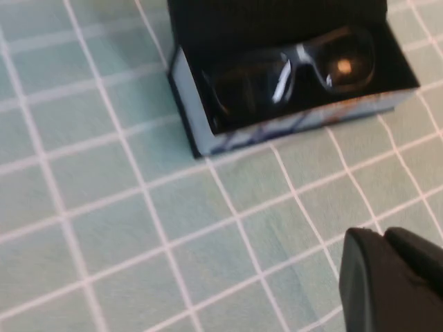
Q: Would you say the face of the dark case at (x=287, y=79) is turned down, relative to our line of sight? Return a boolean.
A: False
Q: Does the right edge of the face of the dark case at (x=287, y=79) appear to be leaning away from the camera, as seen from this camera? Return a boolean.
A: True
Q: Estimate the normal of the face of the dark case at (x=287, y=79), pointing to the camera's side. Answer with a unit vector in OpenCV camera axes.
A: x=0.26, y=-0.30, z=-0.92
